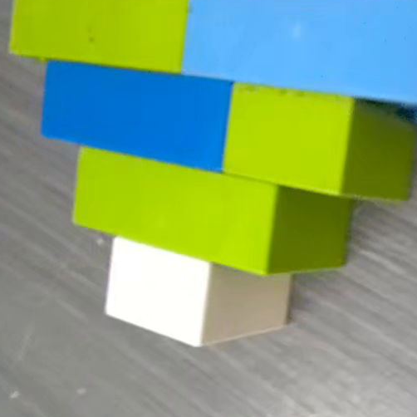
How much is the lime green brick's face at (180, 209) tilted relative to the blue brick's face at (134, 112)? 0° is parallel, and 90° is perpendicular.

2 deg.

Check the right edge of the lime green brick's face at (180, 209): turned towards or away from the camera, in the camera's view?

Towards.

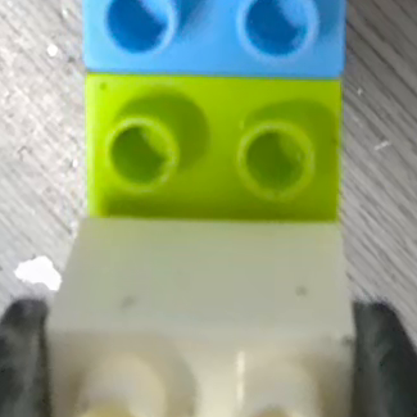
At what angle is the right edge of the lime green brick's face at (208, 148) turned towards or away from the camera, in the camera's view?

Towards by 4 deg.

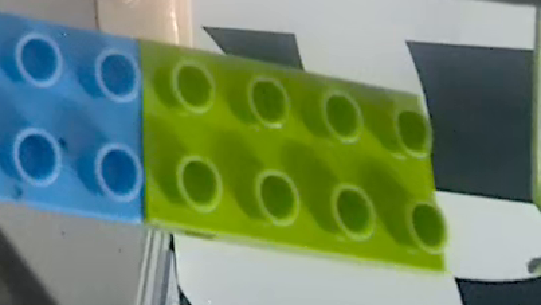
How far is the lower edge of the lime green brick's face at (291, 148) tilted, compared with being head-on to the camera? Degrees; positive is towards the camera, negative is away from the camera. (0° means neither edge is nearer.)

9

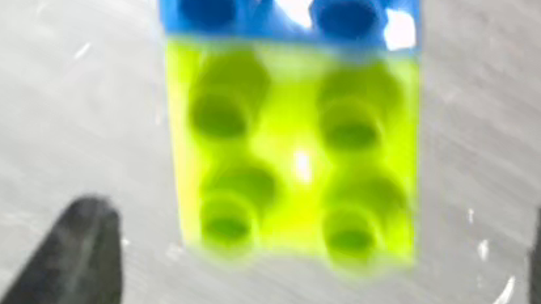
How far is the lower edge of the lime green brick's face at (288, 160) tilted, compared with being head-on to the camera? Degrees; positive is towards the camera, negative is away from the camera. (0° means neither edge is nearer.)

-41

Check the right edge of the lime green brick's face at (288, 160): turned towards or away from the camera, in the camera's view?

Towards.

